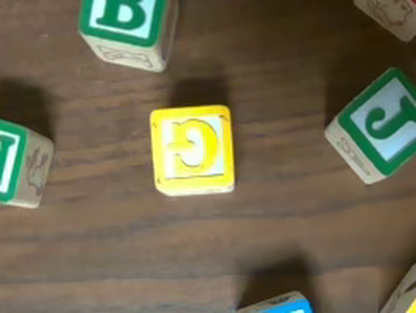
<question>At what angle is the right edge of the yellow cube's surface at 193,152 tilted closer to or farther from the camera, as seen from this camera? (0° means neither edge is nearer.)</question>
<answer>closer to the camera by 4 deg</answer>
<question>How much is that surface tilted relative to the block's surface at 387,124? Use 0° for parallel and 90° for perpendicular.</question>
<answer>1 deg</answer>
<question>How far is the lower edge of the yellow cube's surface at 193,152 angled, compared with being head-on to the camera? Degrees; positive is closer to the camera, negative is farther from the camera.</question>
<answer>9</answer>
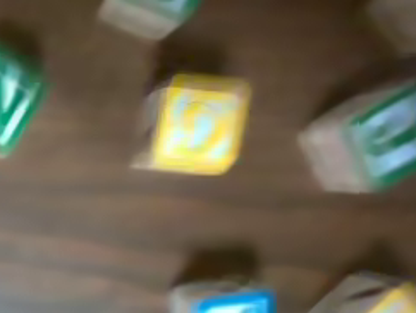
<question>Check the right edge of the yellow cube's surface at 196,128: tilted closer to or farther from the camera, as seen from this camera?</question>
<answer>farther from the camera</answer>
